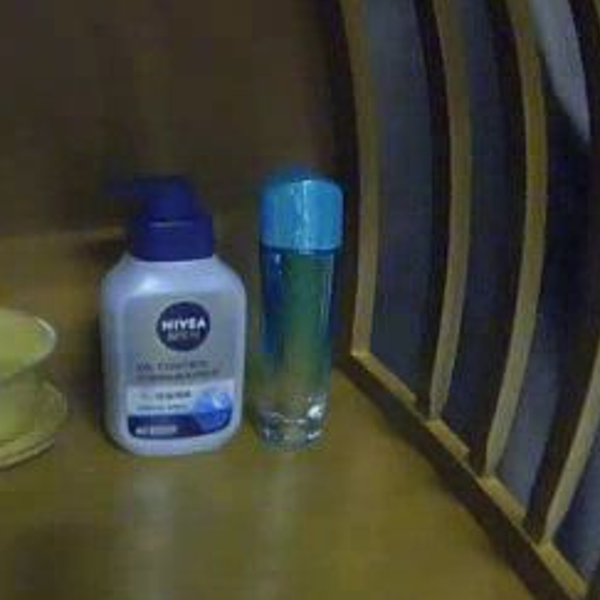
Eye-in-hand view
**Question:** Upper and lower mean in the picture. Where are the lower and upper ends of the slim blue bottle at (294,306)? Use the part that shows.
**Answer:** (279,445) and (296,168)

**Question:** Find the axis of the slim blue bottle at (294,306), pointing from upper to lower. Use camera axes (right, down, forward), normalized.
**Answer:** x=-0.09, y=0.90, z=0.43

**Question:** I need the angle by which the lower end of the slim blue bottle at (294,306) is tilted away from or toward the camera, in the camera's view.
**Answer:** Away from the camera by 27 degrees

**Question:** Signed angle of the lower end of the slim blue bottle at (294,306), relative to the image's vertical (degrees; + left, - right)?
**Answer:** 3

